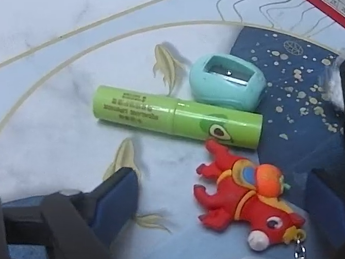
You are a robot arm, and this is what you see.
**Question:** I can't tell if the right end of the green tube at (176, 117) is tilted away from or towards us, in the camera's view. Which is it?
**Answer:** towards us

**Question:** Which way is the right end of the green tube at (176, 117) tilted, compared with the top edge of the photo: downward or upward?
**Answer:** downward

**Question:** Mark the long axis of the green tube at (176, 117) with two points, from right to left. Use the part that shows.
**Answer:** (260, 133) and (93, 100)

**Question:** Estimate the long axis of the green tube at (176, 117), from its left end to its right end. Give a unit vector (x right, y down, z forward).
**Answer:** x=0.96, y=0.19, z=-0.18

